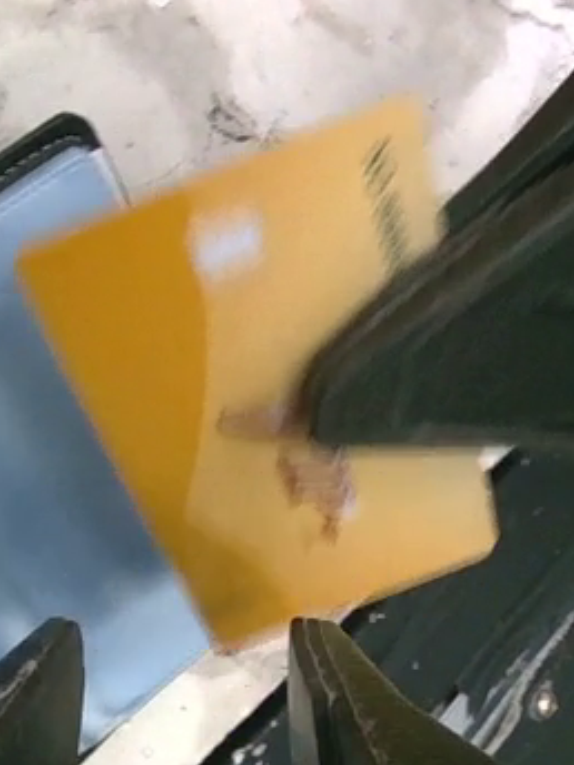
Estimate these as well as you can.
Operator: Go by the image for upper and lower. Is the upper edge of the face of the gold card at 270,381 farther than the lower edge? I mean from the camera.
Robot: No
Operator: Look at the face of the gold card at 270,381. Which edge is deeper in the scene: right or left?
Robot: The right edge
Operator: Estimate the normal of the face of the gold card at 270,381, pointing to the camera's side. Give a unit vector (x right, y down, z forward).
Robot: [0.21, 0.35, -0.91]
